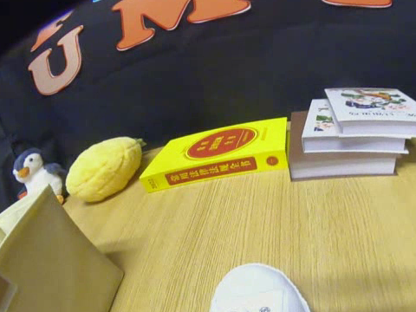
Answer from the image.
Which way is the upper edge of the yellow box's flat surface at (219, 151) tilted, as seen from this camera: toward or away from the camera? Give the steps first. Normal (right, down, forward): (-0.32, -0.86, -0.40)
Result: Away
